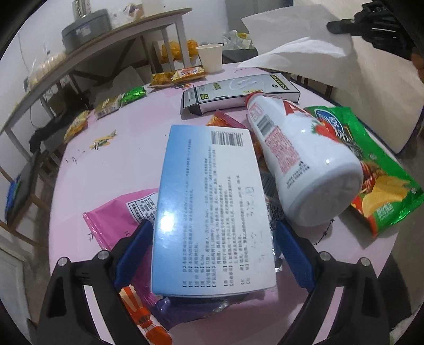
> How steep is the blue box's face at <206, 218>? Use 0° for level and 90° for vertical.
13°
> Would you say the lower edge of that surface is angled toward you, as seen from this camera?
Yes
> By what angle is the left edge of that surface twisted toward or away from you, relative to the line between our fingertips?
6° toward me
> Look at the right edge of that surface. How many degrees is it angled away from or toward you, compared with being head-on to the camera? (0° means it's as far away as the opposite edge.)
5° away from me
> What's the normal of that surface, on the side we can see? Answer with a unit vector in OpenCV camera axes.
x=0.11, y=-0.59, z=-0.80
